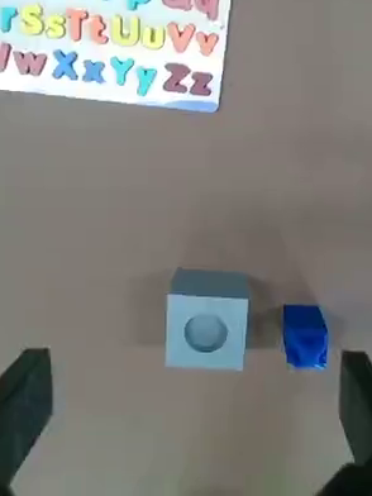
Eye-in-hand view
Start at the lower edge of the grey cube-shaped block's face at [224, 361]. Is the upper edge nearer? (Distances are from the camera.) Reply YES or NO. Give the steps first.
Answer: Normal (right, down, forward): [-0.09, 0.30, -0.95]
Result: YES
